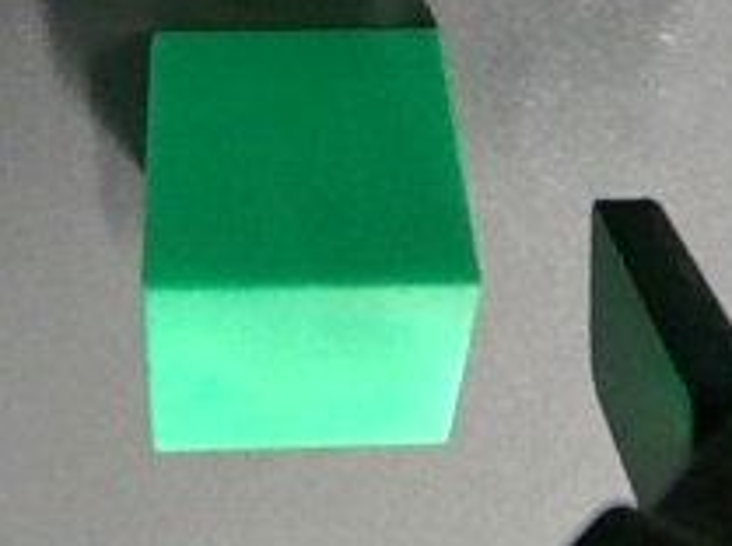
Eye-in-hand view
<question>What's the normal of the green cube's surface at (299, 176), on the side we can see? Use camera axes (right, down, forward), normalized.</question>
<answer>x=0.06, y=-0.51, z=-0.86</answer>
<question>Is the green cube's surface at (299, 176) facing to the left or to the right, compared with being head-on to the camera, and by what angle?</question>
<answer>to the right by 2 deg</answer>
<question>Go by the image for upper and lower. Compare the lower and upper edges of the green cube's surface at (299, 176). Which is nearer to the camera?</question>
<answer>the lower edge</answer>
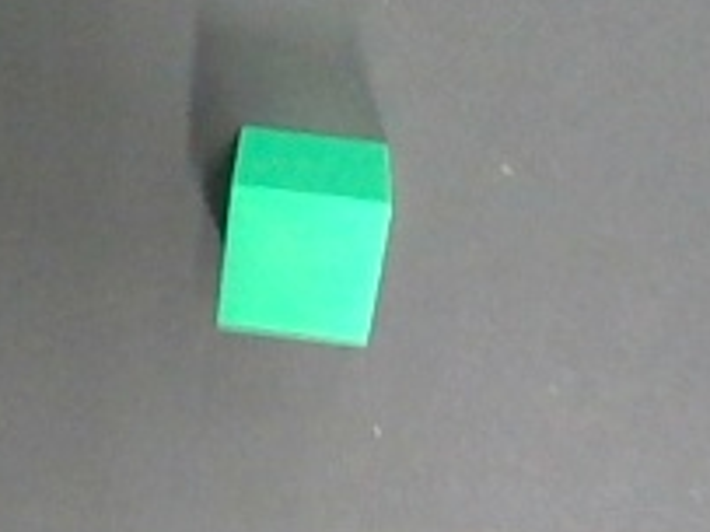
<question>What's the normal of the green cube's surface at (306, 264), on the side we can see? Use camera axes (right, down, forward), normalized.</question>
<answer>x=-0.03, y=0.41, z=-0.91</answer>
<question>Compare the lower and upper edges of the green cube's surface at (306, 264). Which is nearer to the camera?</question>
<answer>the upper edge</answer>
